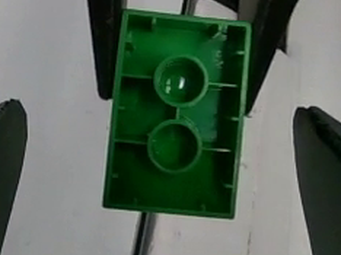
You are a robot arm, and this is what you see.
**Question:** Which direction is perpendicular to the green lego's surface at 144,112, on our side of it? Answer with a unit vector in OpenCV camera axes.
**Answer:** x=0.12, y=0.00, z=-0.99

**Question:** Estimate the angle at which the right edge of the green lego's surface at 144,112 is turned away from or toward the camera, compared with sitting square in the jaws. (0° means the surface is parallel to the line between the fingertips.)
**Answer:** Away by 8°

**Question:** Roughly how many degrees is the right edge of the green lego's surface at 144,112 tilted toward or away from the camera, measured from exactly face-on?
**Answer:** Away by 4°

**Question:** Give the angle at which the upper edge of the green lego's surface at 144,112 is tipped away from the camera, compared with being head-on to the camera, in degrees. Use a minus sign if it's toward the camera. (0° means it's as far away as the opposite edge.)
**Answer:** 1

